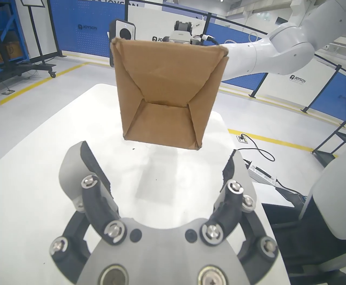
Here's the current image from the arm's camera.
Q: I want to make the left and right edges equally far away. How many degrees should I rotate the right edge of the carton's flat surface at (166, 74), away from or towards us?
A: turn it 6° away from us
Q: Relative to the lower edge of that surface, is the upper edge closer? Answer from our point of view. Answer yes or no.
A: yes
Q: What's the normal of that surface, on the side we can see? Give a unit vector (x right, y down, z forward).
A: [-0.07, 0.69, -0.72]
